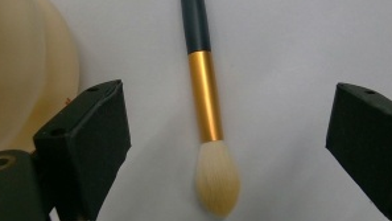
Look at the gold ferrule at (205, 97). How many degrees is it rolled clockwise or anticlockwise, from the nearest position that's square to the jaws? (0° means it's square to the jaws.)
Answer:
9° anticlockwise.
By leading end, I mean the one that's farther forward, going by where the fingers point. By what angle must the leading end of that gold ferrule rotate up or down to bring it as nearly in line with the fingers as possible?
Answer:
Turn it 71° down.
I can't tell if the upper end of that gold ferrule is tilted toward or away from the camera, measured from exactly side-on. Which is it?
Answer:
Away from the camera.
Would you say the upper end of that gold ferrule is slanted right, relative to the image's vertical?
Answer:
No.
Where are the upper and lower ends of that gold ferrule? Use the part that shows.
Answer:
(198, 51) and (212, 141)
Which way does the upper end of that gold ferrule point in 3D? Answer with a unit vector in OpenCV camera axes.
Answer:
x=-0.15, y=-0.98, z=0.10
